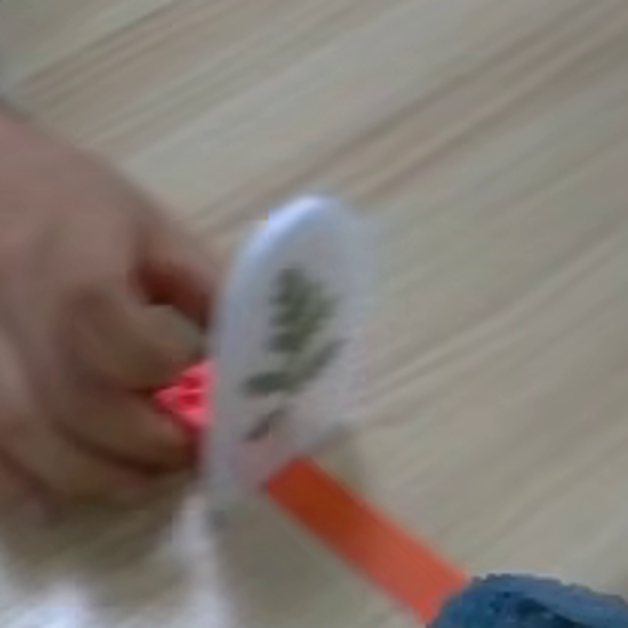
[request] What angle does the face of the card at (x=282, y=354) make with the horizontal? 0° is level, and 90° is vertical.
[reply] 86 deg
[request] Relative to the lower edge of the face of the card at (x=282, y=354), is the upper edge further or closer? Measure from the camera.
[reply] closer
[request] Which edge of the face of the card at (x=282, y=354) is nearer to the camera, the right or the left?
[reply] the left edge
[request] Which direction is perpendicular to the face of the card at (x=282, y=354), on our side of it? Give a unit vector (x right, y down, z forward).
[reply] x=0.70, y=0.55, z=-0.46
